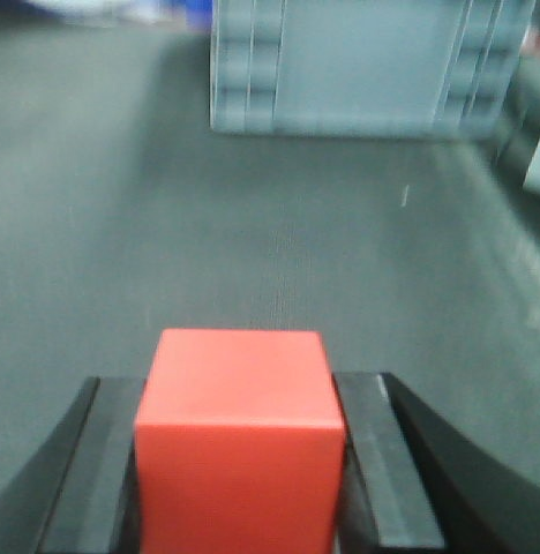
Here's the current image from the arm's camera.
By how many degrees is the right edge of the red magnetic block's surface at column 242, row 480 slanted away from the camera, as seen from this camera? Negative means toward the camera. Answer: 1
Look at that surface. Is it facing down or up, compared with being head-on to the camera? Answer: down
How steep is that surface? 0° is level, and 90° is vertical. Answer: 75 deg
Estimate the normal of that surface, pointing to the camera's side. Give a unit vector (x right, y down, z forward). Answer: x=0.06, y=0.38, z=-0.92
